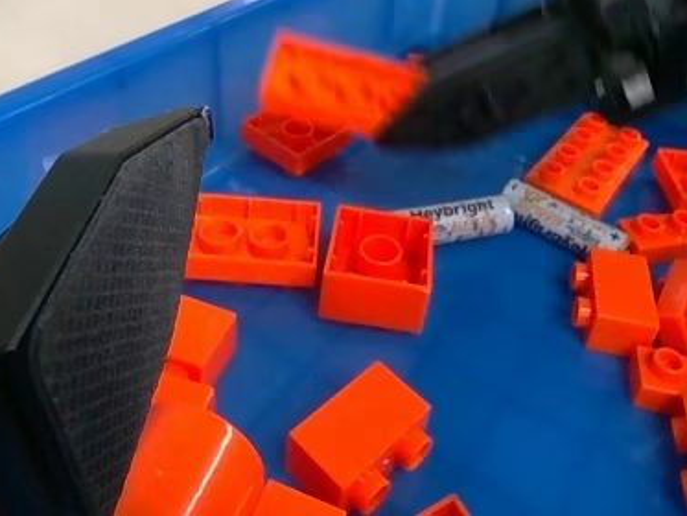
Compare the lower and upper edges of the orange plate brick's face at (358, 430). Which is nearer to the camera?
lower
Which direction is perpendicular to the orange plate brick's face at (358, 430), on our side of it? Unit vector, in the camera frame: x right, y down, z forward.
[0.09, -0.70, -0.71]
